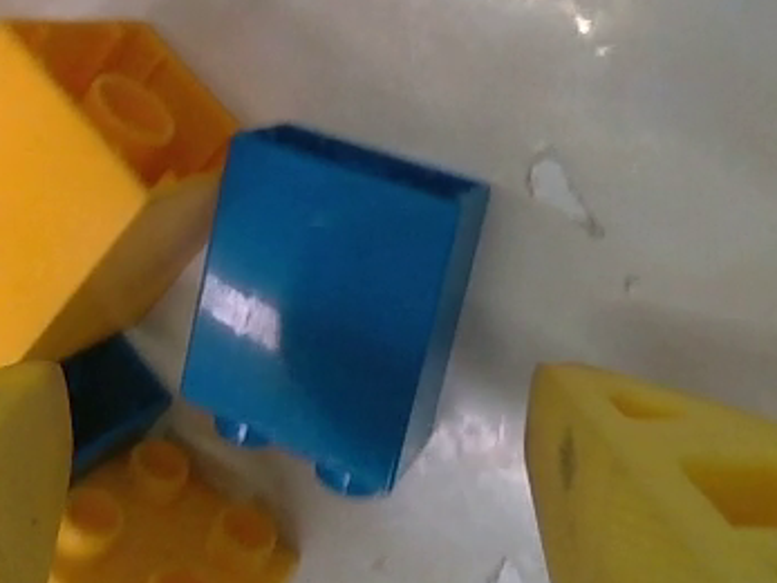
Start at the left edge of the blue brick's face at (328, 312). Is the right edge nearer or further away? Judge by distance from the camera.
nearer
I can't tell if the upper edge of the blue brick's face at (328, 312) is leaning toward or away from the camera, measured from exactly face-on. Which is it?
toward the camera
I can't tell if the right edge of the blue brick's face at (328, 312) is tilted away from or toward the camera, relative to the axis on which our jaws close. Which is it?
toward the camera
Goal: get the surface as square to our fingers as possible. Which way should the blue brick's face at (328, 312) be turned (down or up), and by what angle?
turn it down by 24 deg
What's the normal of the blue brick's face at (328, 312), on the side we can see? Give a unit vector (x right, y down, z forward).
[-0.32, 0.26, -0.91]
